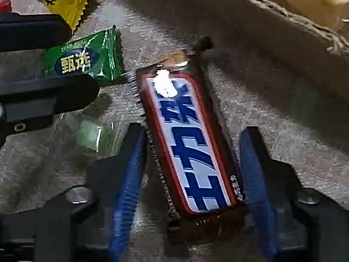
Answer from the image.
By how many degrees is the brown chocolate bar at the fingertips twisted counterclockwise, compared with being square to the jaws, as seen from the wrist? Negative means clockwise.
19
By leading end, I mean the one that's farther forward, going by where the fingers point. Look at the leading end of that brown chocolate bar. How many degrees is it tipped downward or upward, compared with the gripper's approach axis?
59° upward
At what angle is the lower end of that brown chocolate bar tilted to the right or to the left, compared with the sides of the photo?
17° to the right
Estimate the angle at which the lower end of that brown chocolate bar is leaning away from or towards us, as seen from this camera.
0°
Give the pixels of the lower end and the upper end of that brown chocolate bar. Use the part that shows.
x=218, y=237 and x=163, y=55
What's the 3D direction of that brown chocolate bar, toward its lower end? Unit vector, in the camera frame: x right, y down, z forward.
x=0.28, y=0.96, z=-0.06
